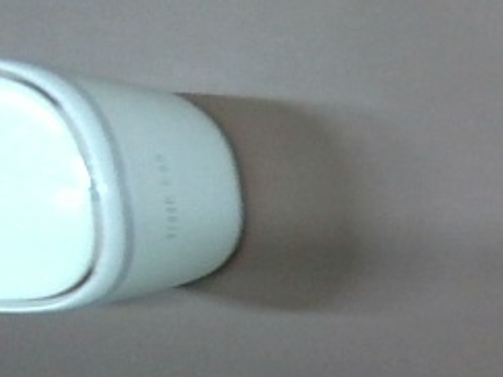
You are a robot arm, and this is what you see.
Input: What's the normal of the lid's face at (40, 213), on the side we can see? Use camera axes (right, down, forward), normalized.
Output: [-0.48, 0.09, -0.87]
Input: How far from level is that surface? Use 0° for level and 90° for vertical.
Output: 4°.
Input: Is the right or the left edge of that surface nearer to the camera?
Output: The right edge.
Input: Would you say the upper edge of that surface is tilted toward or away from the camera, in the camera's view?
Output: Toward the camera.
